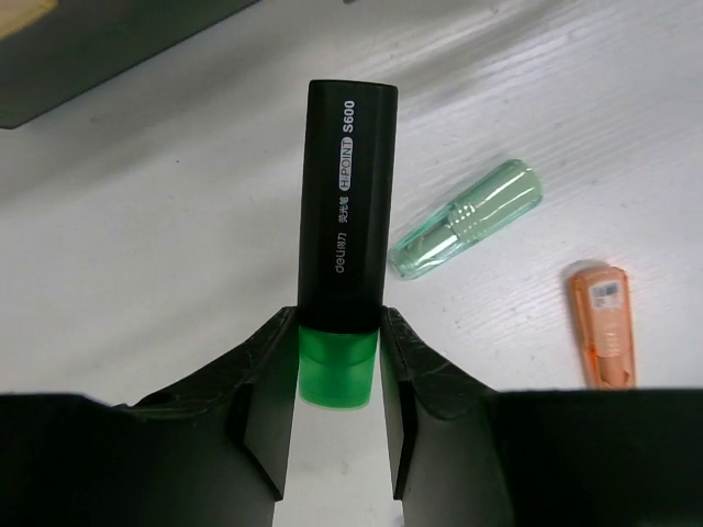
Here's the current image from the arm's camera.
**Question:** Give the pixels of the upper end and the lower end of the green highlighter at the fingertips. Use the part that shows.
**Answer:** (356, 82) and (336, 409)

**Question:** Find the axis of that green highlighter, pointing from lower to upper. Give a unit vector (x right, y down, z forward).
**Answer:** [0.06, -0.94, -0.33]

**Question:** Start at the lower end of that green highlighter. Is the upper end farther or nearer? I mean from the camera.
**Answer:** Nearer

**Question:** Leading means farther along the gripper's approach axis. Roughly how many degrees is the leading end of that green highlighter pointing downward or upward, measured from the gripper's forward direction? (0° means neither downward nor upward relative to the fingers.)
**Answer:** 59 degrees up

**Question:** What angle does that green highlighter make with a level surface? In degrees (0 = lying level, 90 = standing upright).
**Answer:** 9 degrees

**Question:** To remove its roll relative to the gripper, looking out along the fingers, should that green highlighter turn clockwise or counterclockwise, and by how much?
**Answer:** Turn it 5 degrees CCW

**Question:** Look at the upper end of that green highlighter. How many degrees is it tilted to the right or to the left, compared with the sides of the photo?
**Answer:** 3 degrees right

